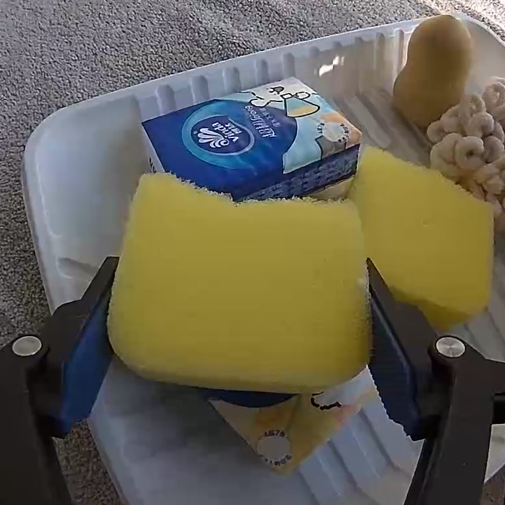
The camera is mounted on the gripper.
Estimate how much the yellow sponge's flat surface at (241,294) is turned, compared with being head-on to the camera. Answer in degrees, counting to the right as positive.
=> 6
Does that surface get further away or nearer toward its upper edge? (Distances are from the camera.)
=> further away
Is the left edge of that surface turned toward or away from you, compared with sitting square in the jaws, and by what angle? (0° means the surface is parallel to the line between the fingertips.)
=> 4° toward
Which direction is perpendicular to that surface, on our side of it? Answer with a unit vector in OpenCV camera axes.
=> (0.13, -0.41, -0.90)
